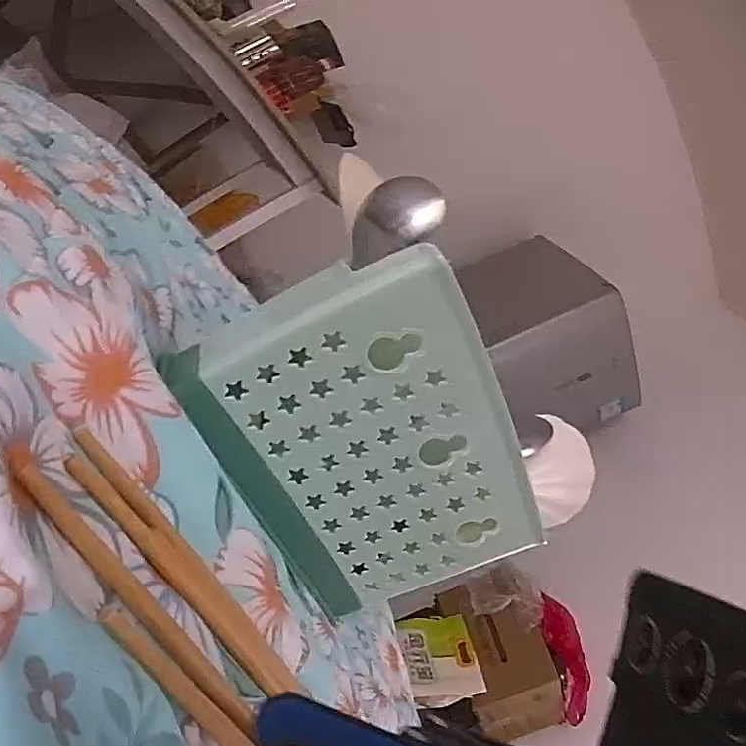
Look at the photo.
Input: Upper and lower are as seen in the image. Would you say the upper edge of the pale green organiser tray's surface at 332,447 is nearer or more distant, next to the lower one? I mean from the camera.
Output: nearer
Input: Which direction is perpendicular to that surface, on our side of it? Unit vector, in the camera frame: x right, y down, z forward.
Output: [0.19, 0.43, -0.88]
